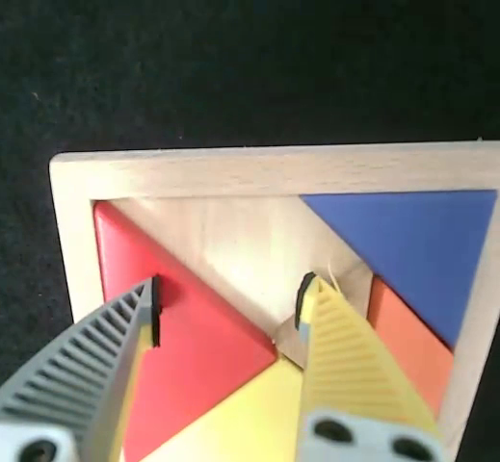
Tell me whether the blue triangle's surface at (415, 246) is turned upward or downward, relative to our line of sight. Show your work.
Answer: Normal (right, down, forward): (0.11, 0.40, -0.91)
Result: Down.
